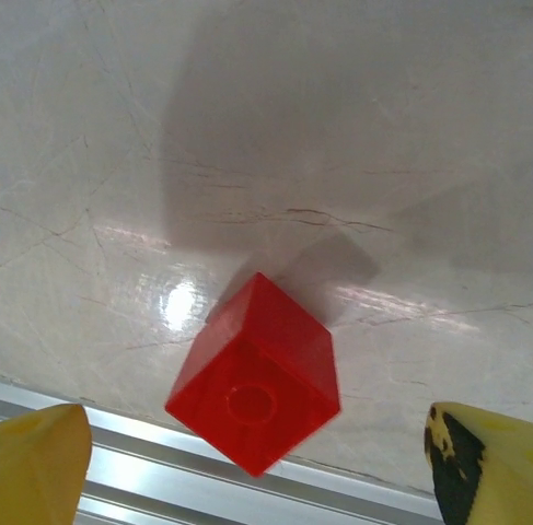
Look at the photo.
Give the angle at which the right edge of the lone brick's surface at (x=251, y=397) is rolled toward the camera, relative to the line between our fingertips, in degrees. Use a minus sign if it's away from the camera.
5
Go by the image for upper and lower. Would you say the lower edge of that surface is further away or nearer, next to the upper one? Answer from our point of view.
Further away
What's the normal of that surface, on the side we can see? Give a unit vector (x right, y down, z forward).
[-0.06, 0.33, -0.94]
